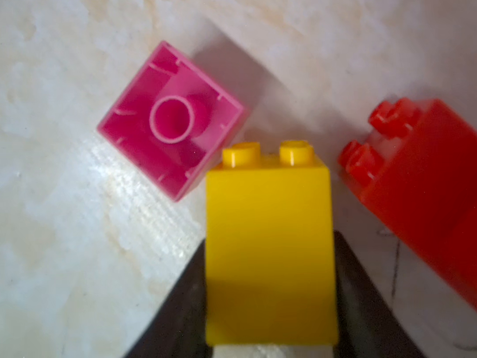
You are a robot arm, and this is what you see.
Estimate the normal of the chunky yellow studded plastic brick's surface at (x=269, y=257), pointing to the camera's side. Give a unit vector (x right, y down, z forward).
[-0.13, 0.18, -0.98]
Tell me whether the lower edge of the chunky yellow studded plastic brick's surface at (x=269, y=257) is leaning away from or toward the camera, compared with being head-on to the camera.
away from the camera
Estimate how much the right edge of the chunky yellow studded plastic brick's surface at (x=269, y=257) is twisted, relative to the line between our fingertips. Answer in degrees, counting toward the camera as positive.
1
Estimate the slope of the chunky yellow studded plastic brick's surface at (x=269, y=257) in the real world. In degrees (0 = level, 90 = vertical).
2°
